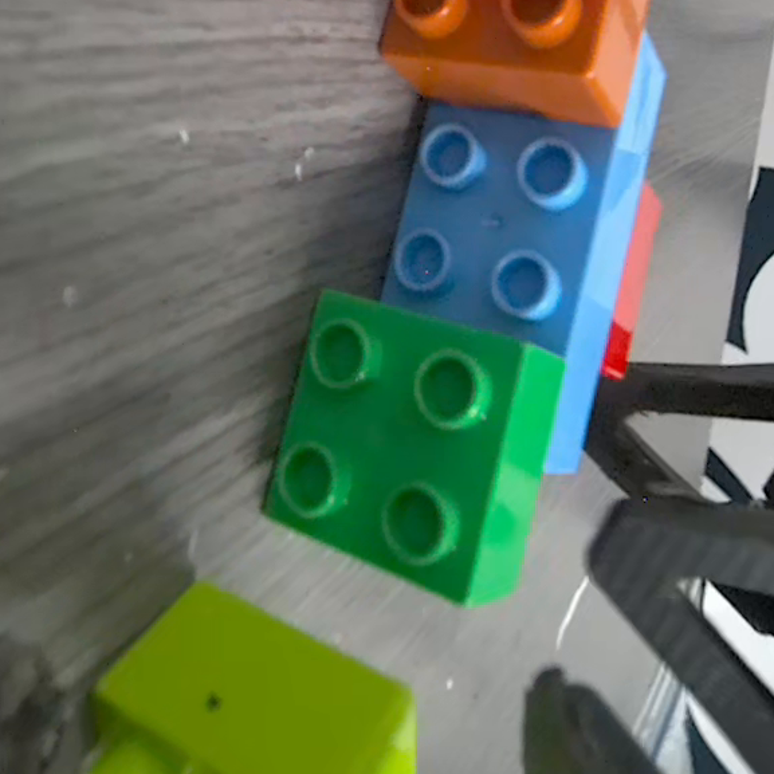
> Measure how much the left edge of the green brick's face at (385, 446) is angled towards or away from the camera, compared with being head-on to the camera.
Away by 25 deg.
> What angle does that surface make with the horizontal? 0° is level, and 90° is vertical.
90 deg.
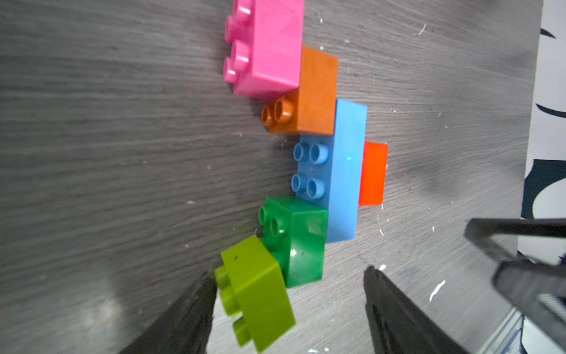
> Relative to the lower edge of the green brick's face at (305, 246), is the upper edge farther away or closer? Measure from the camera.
Closer.
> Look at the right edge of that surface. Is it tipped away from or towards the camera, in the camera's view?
Away.
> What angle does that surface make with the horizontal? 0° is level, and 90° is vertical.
6 deg.
